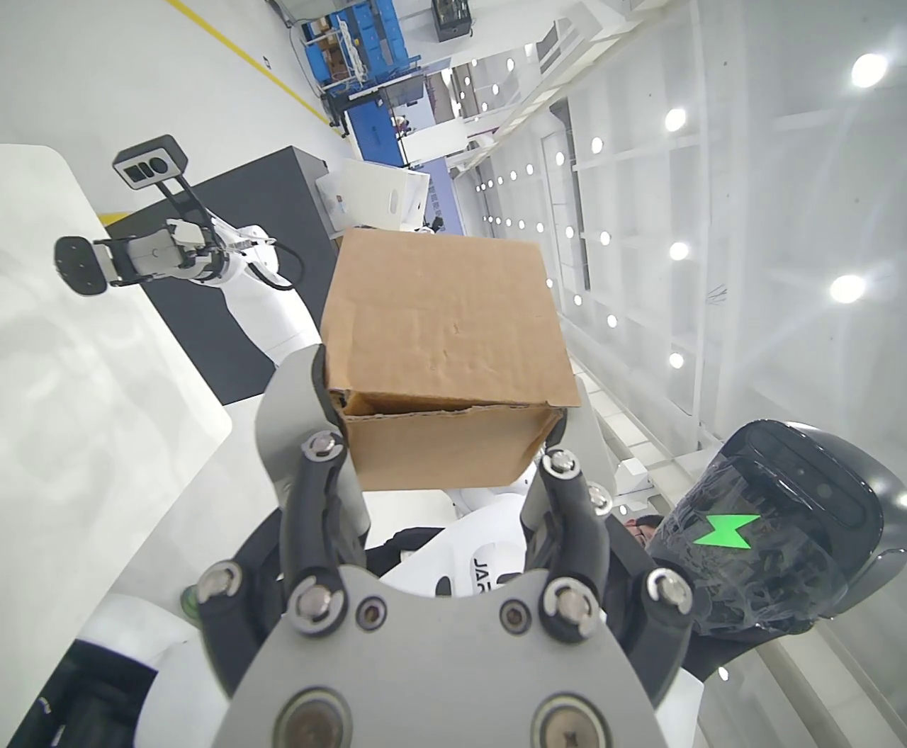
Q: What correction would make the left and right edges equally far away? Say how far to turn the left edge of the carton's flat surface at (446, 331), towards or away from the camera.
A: Turn it 7° away from the camera.
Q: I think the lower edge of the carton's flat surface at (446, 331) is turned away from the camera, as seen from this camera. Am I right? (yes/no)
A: No.
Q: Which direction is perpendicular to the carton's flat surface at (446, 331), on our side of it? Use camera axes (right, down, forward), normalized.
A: (0.12, -0.49, -0.86)
